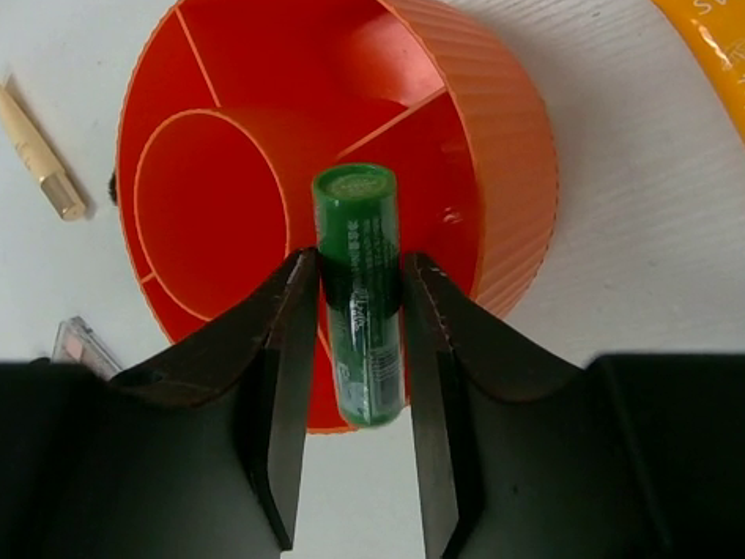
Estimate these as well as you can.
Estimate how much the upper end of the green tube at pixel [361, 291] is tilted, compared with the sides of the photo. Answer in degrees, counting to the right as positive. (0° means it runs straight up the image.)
-4
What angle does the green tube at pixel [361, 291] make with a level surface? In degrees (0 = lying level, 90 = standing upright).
14°
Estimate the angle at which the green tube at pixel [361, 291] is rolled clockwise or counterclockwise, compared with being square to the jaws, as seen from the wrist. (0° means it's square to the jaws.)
3° CCW
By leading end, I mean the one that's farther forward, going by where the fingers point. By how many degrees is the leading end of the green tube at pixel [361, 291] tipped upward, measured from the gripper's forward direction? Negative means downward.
64
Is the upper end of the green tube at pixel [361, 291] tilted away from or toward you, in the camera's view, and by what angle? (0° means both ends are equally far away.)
34° toward
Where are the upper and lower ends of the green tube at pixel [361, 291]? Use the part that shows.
[351, 164] and [372, 426]
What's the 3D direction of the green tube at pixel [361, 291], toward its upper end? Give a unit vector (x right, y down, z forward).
[-0.06, -0.85, -0.53]
